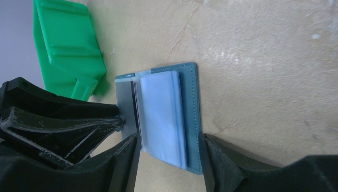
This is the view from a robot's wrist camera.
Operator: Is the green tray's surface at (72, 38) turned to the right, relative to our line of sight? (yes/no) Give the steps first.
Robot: Normal (right, down, forward): (0.65, -0.41, -0.64)
Result: Yes
